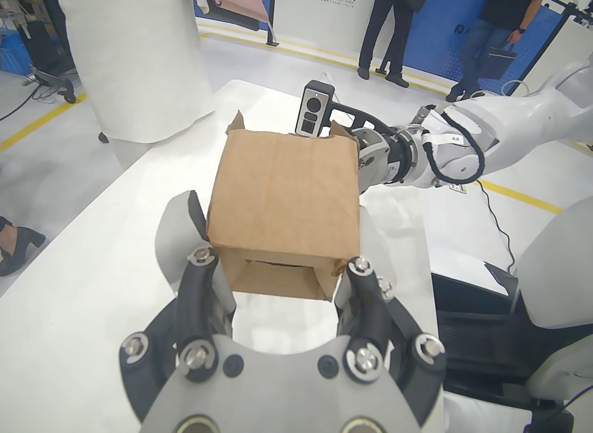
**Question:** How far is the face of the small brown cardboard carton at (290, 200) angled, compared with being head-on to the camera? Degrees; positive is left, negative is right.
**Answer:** -5

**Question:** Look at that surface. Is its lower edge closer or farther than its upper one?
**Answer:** Closer.

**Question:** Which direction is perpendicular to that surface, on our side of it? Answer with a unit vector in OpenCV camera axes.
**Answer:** x=0.10, y=-0.45, z=-0.89

